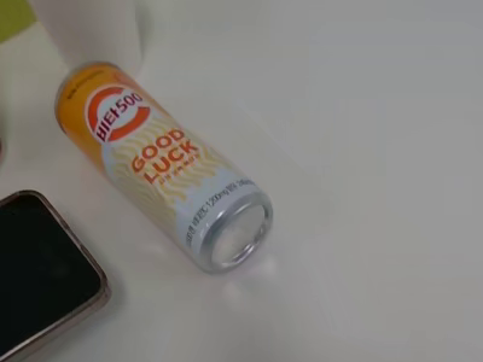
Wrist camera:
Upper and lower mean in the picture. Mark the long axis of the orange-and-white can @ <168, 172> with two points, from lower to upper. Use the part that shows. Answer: <248, 255> and <71, 73>
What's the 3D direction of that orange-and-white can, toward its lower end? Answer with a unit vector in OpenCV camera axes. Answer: [0.64, 0.61, -0.47]
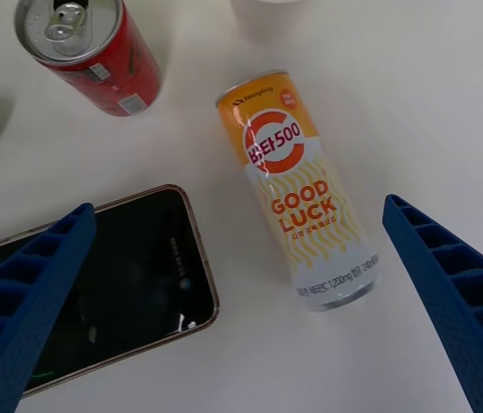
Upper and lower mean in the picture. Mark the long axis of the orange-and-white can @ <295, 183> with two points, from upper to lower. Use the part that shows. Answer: <245, 81> and <352, 300>
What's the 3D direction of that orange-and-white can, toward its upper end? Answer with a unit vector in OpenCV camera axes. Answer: [-0.42, -0.91, 0.02]
